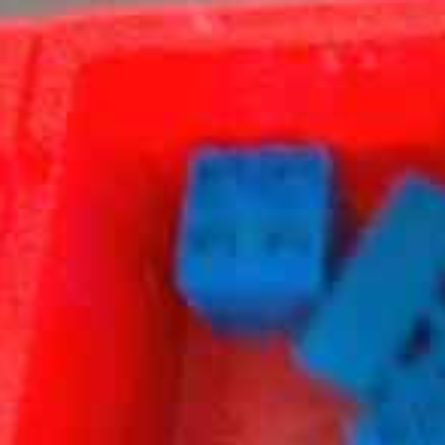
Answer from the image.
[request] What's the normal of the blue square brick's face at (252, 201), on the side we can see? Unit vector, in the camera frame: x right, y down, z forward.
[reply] (-0.16, -0.35, -0.92)
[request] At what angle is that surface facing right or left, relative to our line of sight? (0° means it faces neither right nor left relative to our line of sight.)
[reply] left by 9°
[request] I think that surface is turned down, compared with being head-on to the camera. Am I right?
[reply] no
